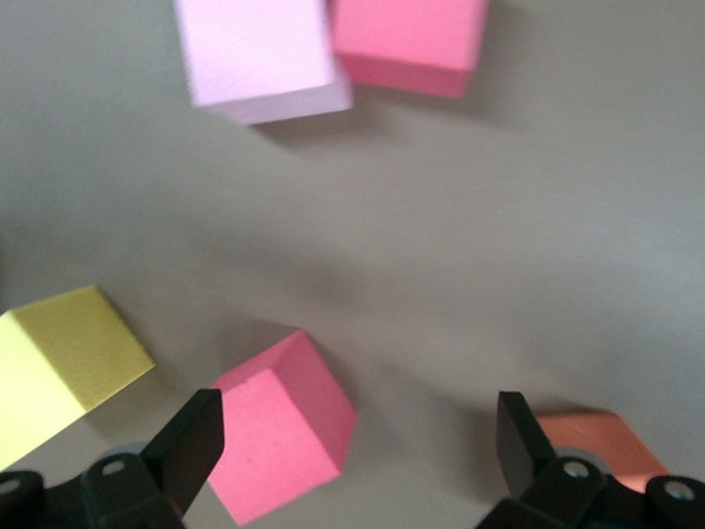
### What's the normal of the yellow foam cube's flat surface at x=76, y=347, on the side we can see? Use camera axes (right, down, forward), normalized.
[0.81, -0.54, -0.21]

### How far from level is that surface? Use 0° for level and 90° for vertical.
90 degrees

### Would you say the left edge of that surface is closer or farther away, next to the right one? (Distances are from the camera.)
Closer

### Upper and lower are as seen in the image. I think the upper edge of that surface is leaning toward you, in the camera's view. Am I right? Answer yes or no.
No

